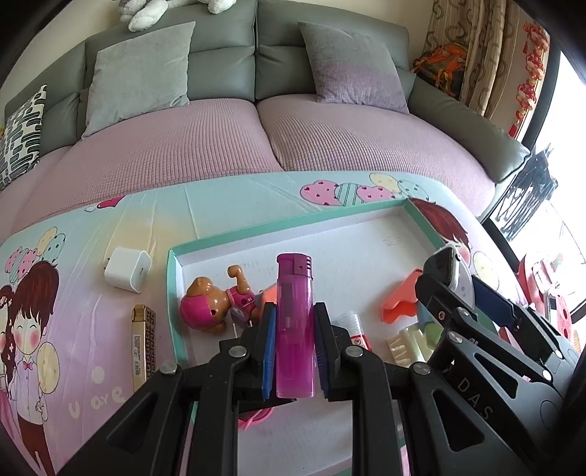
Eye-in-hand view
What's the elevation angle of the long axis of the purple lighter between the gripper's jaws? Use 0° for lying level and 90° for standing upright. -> 13 degrees.
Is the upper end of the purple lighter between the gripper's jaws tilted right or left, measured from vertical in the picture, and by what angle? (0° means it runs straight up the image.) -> 1 degree left.
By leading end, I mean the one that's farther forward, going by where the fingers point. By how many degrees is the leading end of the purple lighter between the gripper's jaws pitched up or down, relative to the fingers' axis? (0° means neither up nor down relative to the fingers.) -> 52 degrees up.
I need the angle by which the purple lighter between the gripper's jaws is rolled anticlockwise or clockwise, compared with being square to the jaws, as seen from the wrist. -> 2 degrees anticlockwise.
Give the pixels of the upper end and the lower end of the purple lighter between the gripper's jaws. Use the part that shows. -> (x=292, y=253) and (x=296, y=397)
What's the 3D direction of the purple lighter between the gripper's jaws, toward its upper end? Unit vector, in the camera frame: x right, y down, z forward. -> (-0.02, -0.90, 0.45)
